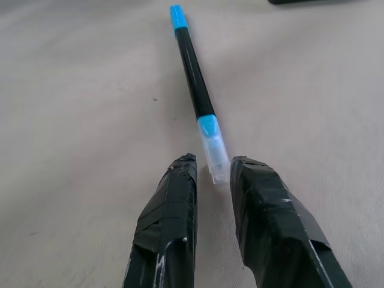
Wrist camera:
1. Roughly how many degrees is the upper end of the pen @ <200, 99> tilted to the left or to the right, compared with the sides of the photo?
15° left.
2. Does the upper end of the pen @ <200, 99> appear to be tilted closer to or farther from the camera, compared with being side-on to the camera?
Farther.
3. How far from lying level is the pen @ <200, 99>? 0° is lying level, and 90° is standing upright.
0°.
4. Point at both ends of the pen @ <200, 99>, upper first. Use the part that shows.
<174, 4> and <222, 183>
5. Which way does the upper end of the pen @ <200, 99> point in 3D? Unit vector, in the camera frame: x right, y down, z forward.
[-0.18, -0.83, 0.53]
